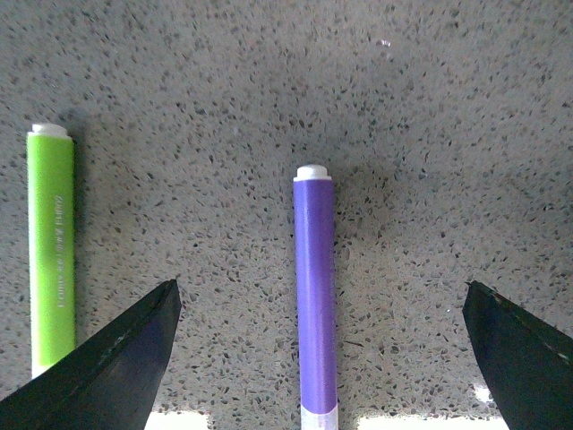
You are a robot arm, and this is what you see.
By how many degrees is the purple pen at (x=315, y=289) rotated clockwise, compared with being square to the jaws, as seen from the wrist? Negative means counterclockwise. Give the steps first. Ends: upper (x=309, y=165); lower (x=321, y=429)
Axis, lower to upper (right, down, forward): x=-0.05, y=-1.00, z=-0.04
Fingers: x=0.00, y=-0.49, z=0.87
Result: -5
